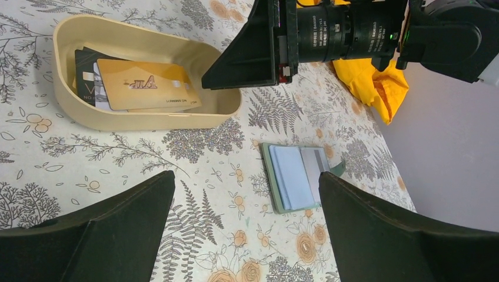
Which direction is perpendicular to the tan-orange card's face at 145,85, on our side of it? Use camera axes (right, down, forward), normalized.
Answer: [0.63, -0.37, -0.68]
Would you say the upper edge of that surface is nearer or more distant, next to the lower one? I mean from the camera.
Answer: More distant.
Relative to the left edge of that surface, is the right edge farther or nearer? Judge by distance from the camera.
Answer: Farther.
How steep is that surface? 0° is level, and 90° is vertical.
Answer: 1°.
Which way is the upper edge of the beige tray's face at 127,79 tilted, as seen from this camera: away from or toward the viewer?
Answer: Away from the viewer.
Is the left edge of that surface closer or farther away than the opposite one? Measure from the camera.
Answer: Closer.
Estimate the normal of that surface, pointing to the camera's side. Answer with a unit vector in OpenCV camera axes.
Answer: [0.61, -0.38, -0.69]
